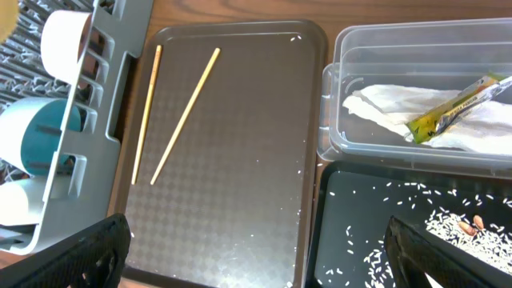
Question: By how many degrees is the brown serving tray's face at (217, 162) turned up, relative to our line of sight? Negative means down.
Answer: 7

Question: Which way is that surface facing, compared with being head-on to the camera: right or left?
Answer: Left.

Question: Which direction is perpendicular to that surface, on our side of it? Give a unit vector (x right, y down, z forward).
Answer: [-0.23, -0.19, -0.96]

